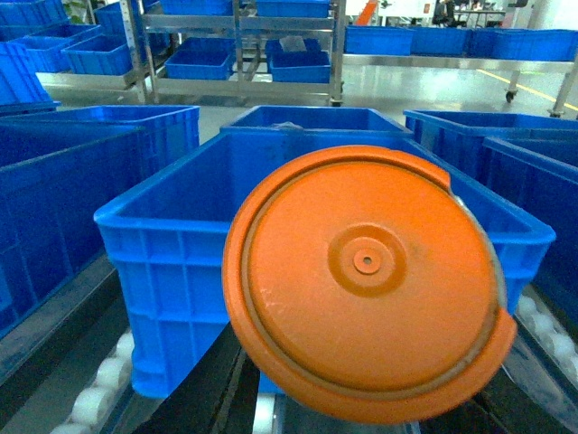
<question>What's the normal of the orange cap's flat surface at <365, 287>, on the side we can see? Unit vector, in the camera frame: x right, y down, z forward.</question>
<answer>x=-0.03, y=-0.13, z=-0.99</answer>
